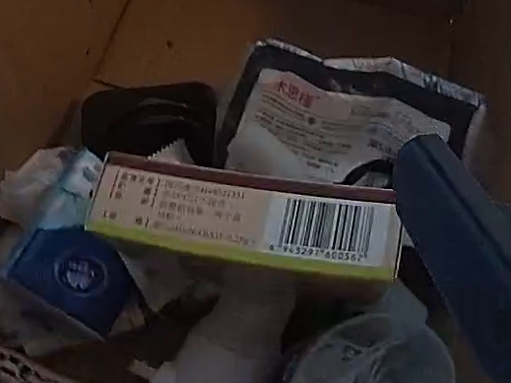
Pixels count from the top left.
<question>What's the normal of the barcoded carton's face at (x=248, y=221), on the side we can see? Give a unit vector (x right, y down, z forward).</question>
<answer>x=-0.10, y=-0.26, z=-0.96</answer>
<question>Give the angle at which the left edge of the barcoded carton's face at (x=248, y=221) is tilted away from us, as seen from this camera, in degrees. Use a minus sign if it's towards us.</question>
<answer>6</answer>
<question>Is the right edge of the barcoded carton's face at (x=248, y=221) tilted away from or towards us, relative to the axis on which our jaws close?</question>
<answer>Towards</answer>
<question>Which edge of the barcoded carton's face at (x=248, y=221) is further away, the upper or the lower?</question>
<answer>Upper</answer>
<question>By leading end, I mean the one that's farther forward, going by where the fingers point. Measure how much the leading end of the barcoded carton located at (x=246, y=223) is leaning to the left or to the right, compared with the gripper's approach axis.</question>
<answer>Left by 69 degrees</answer>
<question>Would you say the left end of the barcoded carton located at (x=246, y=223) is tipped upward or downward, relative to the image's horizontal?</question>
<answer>Up</answer>
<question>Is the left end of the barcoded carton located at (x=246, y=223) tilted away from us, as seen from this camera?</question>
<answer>Yep</answer>
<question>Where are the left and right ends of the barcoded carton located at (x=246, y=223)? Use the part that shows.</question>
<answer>(x=90, y=195) and (x=402, y=239)</answer>
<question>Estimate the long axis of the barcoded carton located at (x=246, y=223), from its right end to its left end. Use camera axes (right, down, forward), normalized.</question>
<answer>x=-0.98, y=-0.14, z=0.14</answer>
